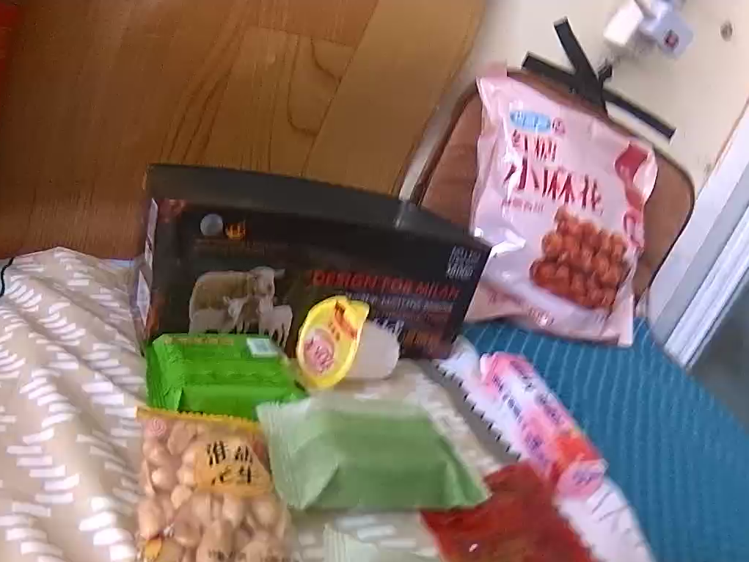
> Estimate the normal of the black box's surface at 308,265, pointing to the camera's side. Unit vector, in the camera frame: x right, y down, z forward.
(0.45, 0.38, -0.81)
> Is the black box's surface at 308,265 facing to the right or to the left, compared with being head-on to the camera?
right
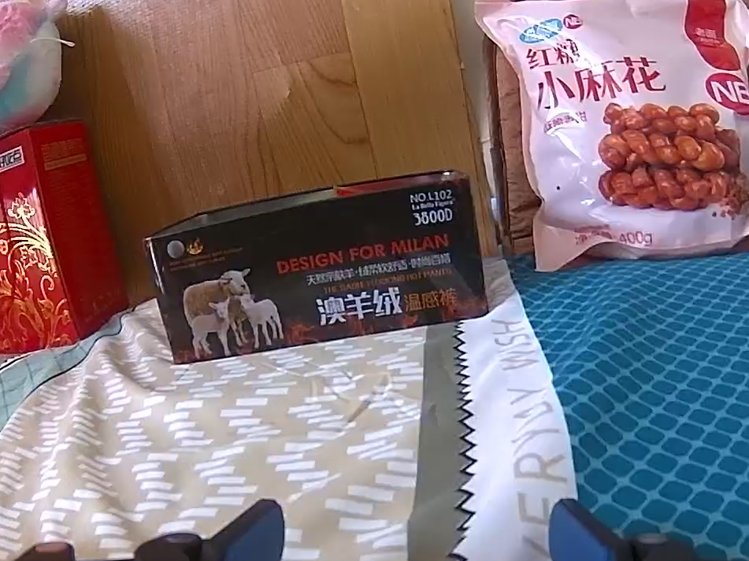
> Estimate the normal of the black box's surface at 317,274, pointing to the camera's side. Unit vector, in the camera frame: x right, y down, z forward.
(-0.02, 0.23, -0.97)
